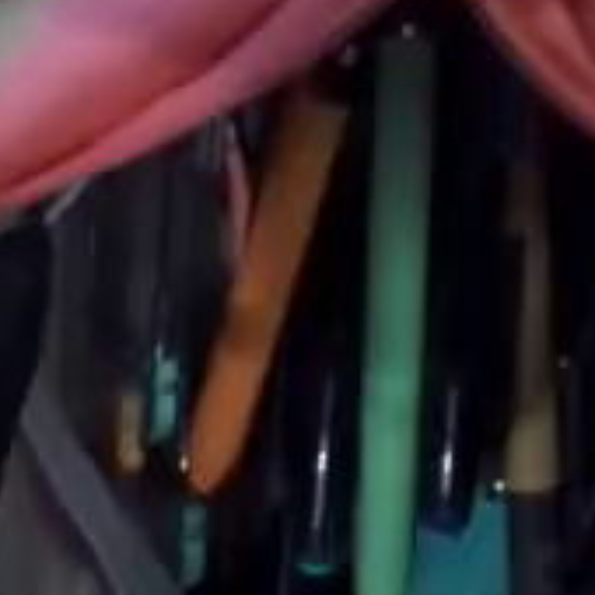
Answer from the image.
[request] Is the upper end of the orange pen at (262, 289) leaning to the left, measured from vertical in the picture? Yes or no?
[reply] No.
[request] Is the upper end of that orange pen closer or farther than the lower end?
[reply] Closer.
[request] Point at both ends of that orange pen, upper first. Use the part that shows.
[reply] (320, 93) and (201, 492)
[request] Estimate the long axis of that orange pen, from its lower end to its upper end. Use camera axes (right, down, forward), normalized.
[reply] (0.28, -0.90, -0.32)
